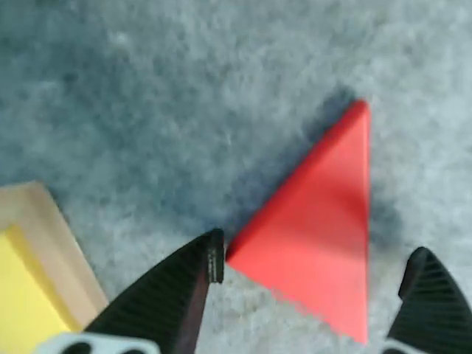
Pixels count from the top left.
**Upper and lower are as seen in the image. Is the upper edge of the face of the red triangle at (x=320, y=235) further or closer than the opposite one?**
Closer

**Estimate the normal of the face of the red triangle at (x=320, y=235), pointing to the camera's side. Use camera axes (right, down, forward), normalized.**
x=-0.09, y=0.44, z=-0.89

